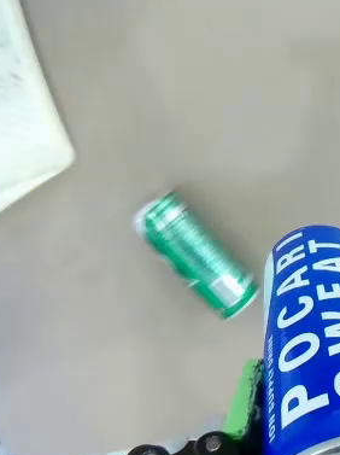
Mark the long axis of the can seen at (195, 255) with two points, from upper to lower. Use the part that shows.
(148, 202) and (244, 308)
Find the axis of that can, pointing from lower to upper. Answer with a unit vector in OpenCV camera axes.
x=-0.67, y=-0.75, z=-0.04
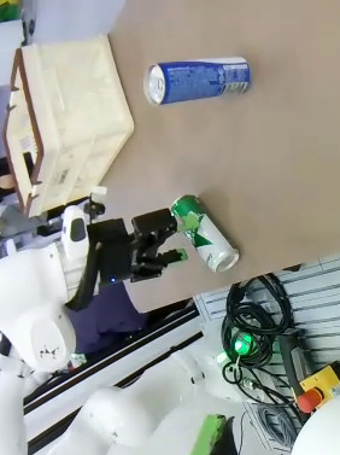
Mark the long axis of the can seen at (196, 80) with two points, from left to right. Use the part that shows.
(144, 90) and (249, 72)
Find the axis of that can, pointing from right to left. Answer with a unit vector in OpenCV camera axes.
x=-0.87, y=0.33, z=-0.37
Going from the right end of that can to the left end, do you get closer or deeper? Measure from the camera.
closer
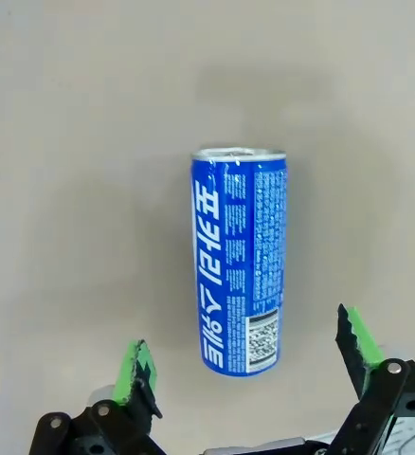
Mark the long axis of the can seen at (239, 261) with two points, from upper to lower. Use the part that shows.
(232, 147) and (244, 375)
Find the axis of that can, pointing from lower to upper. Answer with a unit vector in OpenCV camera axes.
x=-0.08, y=-0.95, z=-0.32
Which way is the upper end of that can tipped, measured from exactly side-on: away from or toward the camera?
toward
